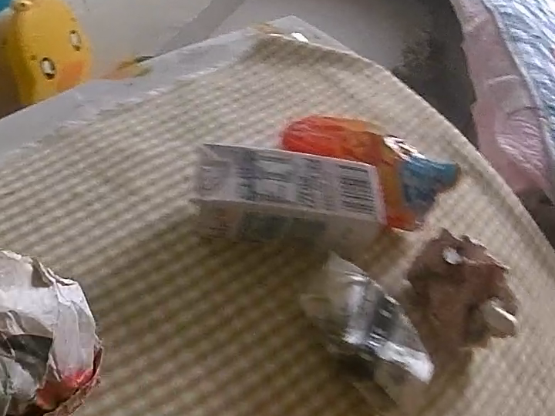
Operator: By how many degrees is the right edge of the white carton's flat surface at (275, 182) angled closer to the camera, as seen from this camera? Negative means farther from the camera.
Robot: -13
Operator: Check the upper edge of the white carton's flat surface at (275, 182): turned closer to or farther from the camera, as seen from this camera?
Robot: Farther
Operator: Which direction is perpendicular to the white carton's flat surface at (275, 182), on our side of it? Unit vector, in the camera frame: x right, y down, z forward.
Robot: x=0.20, y=-0.43, z=-0.88
